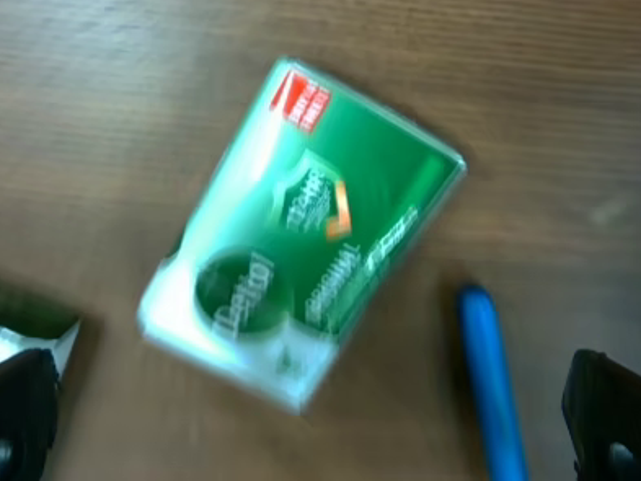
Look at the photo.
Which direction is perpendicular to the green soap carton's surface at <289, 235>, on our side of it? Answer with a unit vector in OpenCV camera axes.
[-0.02, 0.33, -0.94]
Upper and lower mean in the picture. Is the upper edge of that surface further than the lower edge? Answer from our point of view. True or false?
False
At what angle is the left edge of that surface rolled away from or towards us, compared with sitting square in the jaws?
2° away
